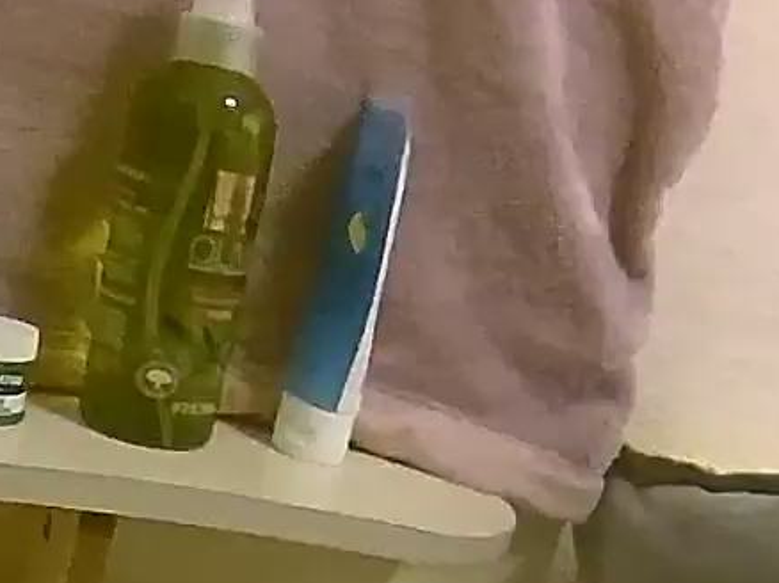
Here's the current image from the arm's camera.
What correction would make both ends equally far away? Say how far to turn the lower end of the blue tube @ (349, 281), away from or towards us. turn it 3° towards us
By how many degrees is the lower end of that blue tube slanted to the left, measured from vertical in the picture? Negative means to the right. 13
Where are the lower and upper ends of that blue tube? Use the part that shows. (305, 460) and (388, 104)
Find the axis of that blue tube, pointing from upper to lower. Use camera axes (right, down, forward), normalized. (-0.26, 0.96, 0.05)
